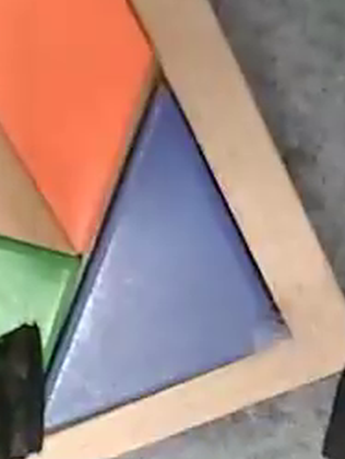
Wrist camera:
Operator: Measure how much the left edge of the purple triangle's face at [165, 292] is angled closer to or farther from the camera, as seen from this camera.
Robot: 3 deg farther
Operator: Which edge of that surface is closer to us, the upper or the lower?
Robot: upper
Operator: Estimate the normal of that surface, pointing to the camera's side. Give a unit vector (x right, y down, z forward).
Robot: x=-0.03, y=0.45, z=-0.89
